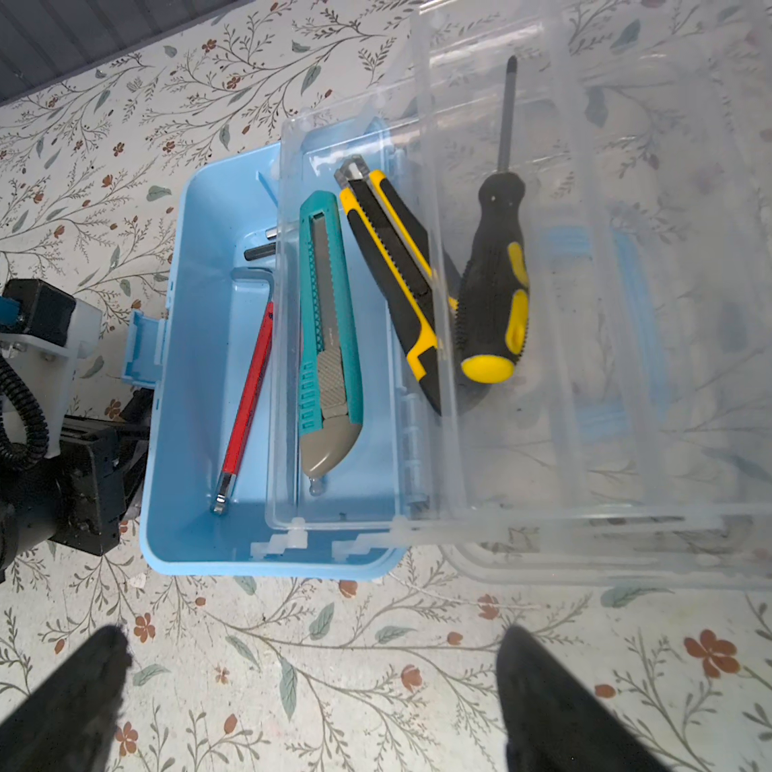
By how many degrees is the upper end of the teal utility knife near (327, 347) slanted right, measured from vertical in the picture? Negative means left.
-2
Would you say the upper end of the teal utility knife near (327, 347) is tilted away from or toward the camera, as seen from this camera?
Away from the camera.
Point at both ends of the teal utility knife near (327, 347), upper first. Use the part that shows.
(320, 191) and (332, 494)
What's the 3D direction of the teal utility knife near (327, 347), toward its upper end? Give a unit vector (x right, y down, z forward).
x=-0.09, y=-0.91, z=0.40
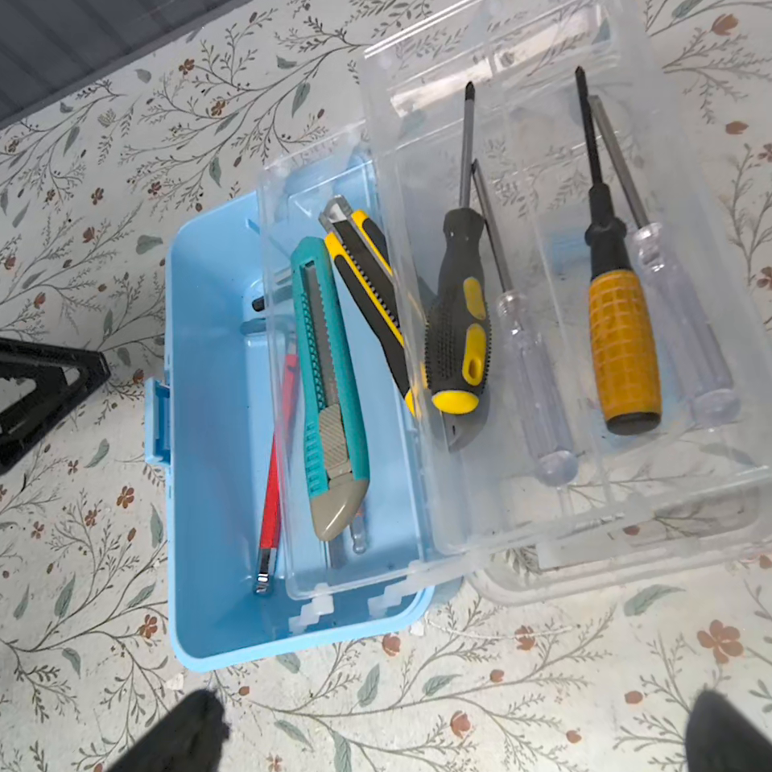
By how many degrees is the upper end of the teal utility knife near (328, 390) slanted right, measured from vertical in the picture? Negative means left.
-7
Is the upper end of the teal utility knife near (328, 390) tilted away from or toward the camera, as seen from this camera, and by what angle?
Away from the camera by 29°.
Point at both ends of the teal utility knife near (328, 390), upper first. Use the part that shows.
(311, 237) and (346, 538)
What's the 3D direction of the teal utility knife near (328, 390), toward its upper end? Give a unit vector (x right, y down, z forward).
x=-0.15, y=-0.88, z=0.45
